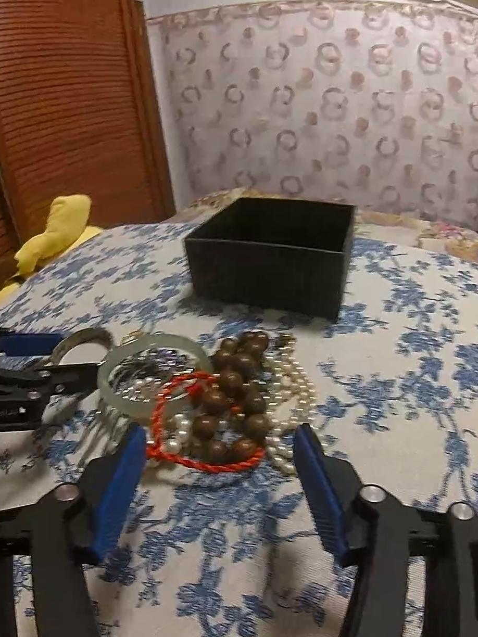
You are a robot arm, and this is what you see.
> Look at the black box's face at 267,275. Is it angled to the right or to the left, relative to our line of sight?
To the left
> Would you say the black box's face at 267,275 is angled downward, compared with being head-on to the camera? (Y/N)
Y
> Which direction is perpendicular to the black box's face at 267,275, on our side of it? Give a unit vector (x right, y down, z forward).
[-0.37, 0.59, -0.72]
